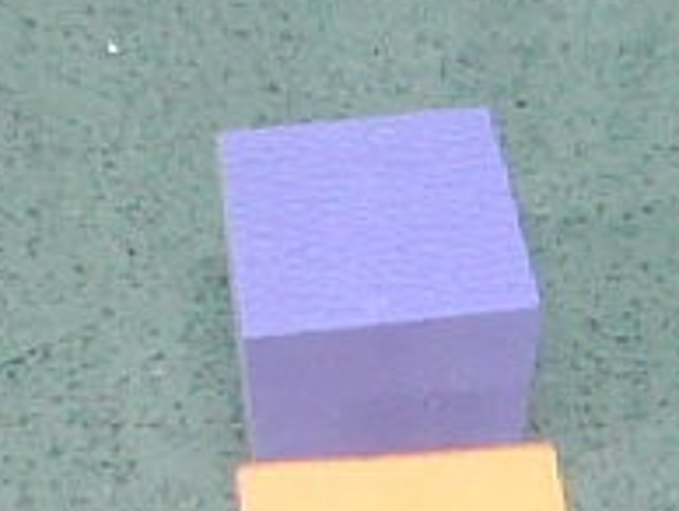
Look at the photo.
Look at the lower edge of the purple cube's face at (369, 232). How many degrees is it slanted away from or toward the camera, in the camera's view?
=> 45 degrees toward
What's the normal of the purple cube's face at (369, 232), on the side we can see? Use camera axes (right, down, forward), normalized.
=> (-0.01, -0.69, -0.72)
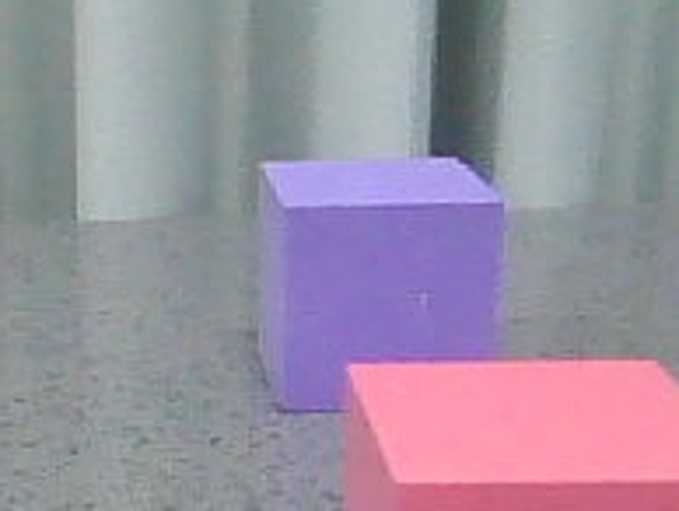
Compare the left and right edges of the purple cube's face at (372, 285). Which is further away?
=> right
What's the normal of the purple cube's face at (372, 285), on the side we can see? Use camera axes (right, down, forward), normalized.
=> (0.20, 0.28, -0.94)
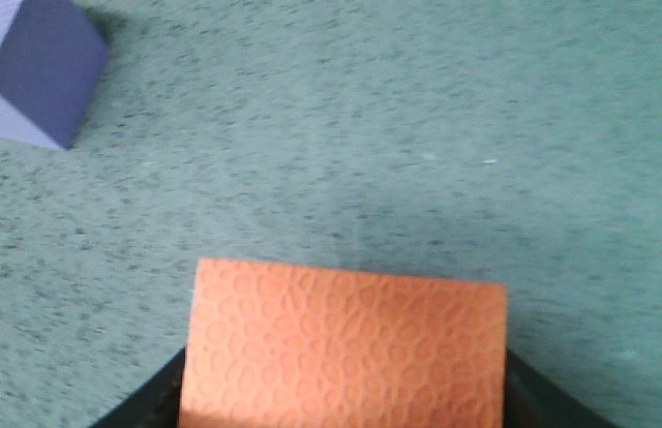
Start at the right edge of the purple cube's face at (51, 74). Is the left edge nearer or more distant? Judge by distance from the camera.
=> nearer
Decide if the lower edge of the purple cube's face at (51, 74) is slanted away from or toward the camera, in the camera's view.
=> away
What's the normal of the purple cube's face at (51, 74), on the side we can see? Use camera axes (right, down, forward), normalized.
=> (0.97, 0.22, -0.05)
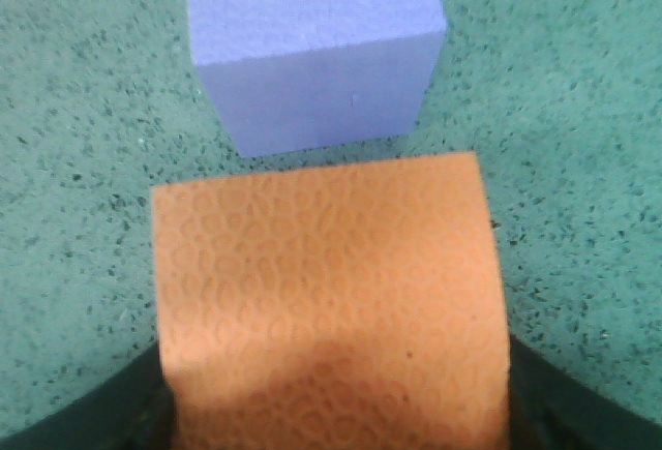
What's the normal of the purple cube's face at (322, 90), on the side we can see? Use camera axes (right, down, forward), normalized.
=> (0.16, 0.96, -0.22)
